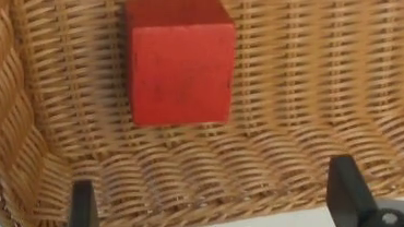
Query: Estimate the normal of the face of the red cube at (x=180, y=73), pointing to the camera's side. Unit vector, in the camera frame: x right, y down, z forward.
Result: [0.16, 0.38, -0.91]
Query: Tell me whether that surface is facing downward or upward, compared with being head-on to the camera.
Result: Downward
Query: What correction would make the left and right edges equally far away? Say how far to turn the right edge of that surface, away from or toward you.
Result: Turn it toward me by 8 degrees
